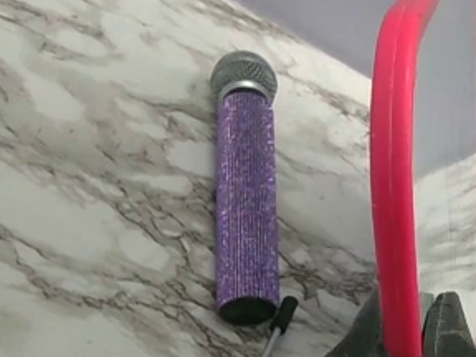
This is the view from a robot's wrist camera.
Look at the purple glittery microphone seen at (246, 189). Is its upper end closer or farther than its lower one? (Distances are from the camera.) Farther
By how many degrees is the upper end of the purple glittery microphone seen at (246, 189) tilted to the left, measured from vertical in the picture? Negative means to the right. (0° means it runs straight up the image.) 1
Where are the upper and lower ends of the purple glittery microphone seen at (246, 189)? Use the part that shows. (243, 51) and (249, 324)
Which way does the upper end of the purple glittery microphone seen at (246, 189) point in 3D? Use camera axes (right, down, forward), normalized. [0.00, -0.73, 0.68]
